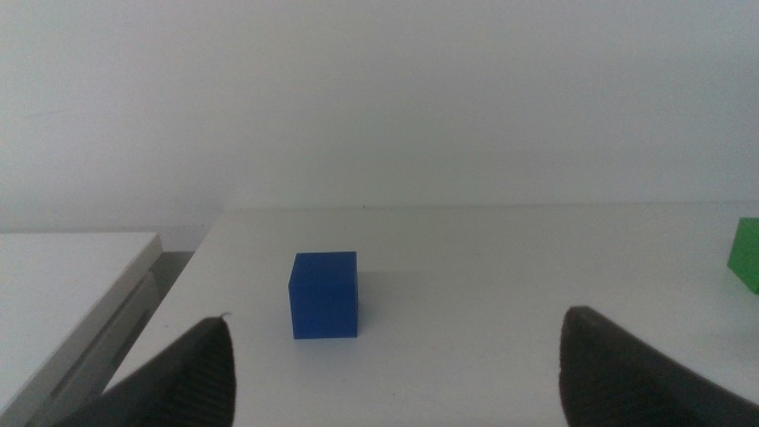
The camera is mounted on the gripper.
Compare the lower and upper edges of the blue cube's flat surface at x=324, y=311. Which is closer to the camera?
upper
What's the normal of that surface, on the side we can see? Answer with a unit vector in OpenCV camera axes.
(0.02, 0.46, -0.89)
